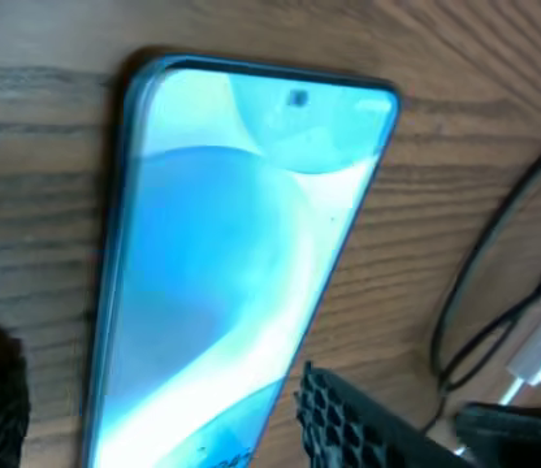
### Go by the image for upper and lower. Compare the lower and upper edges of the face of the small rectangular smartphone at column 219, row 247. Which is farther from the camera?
Lower

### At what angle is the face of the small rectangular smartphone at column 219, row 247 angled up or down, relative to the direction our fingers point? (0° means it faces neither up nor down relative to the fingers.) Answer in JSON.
{"direction": "down", "degrees": 8}

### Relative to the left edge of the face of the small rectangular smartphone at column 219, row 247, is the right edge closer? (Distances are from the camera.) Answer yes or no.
No

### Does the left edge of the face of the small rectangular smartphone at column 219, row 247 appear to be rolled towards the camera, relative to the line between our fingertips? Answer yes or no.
Yes

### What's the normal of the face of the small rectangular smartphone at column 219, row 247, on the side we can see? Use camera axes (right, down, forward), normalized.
(0.64, 0.49, -0.60)

